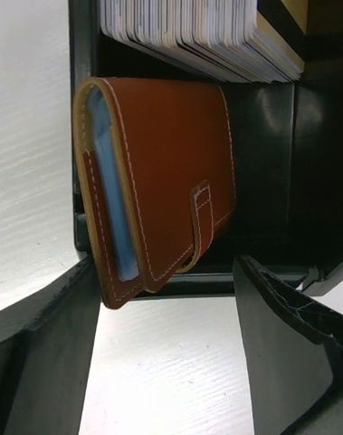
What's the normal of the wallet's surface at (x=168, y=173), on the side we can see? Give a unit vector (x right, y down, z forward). (0.85, -0.06, -0.53)
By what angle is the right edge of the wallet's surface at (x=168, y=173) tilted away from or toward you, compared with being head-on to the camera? 58° away
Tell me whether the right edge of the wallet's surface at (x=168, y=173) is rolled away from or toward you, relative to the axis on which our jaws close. away
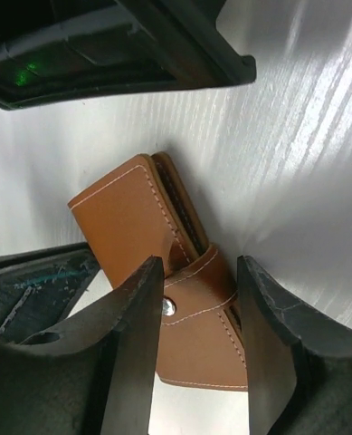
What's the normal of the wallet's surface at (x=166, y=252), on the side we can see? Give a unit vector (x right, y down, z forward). (-0.65, 0.38, -0.66)
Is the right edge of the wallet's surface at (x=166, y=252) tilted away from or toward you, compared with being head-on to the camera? toward
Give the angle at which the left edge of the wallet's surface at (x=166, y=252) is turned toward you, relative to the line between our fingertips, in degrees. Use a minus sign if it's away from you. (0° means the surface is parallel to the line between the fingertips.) -37
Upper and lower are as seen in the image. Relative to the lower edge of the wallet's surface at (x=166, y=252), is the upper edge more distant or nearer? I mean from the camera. nearer
